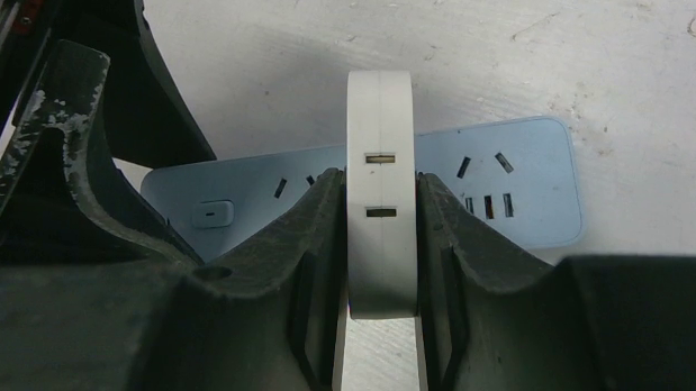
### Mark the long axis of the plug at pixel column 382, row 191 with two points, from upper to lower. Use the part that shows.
column 383, row 71 and column 381, row 318

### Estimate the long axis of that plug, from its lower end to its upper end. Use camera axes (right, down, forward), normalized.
(0.01, -1.00, 0.02)

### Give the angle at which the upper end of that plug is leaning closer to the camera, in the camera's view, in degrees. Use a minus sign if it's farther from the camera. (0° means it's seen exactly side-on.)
-2

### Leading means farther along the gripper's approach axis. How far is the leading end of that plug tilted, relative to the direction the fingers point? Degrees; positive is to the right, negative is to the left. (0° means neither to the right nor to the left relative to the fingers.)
0

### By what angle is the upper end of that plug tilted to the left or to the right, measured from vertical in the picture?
Right by 1°

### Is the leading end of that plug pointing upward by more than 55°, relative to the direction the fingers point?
No

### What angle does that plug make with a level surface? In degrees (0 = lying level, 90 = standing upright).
1°

